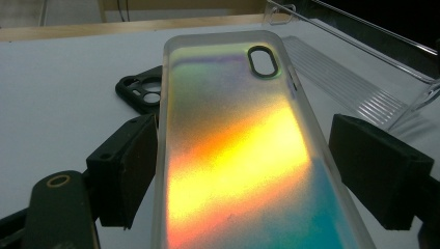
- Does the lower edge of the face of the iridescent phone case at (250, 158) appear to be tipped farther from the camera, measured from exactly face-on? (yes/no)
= no
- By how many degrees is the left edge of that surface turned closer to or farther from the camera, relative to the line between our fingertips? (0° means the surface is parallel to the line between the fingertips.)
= farther by 1 degree
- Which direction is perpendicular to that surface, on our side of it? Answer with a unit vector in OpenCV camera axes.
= [-0.01, -0.50, -0.87]
